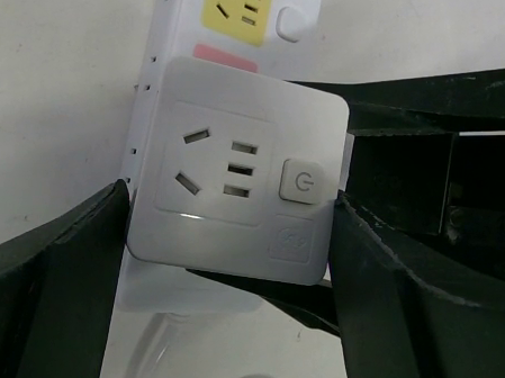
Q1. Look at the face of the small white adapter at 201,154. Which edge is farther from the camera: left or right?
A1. the right edge

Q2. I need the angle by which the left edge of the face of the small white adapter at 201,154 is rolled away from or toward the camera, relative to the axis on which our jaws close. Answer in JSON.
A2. {"direction": "toward", "degrees": 16}

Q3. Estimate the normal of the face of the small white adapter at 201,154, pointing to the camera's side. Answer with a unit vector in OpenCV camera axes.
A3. x=0.28, y=-0.05, z=-0.96

